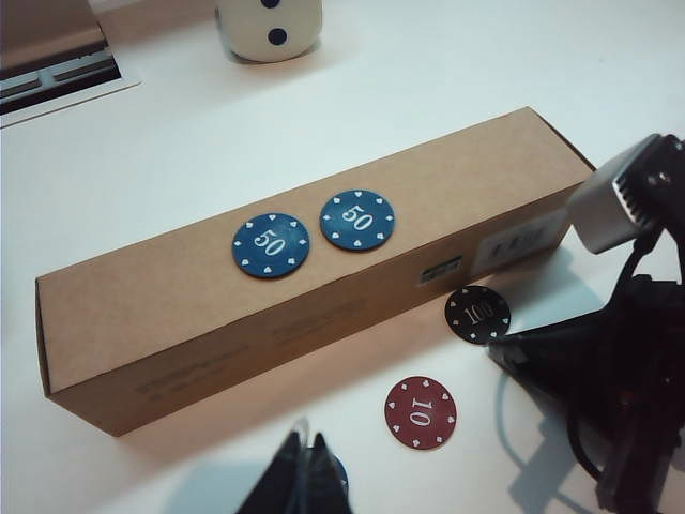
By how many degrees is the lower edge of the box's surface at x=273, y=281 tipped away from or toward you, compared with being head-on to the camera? toward by 30°
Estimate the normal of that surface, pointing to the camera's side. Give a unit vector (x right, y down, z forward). [-0.03, -0.53, -0.85]
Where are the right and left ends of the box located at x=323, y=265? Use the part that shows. x=588, y=161 and x=38, y=376
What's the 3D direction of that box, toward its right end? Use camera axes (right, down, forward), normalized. [0.91, -0.36, 0.20]
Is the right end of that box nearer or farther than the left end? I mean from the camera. farther
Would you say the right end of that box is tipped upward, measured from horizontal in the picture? yes
